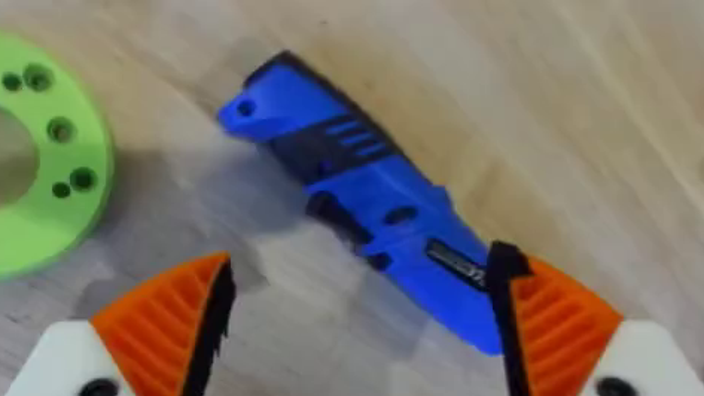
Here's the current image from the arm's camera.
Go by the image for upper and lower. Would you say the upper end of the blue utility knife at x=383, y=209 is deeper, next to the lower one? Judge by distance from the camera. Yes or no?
No.
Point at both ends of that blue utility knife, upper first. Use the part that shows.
x=256, y=70 and x=507, y=346
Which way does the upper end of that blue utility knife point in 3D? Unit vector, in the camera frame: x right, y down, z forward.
[-0.66, -0.71, -0.24]
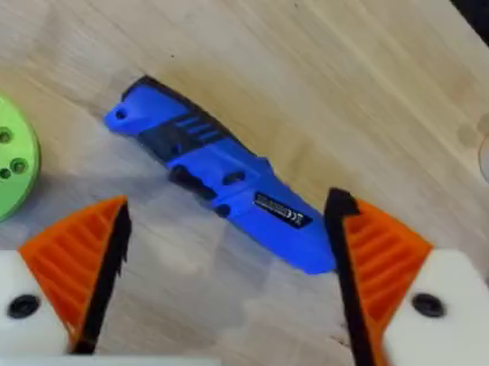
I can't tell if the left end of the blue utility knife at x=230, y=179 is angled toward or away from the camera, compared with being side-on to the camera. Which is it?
Toward the camera.
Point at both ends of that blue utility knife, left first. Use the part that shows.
x=126, y=90 and x=334, y=267
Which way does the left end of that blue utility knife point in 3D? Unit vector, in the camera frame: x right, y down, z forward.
[-0.74, -0.63, -0.24]
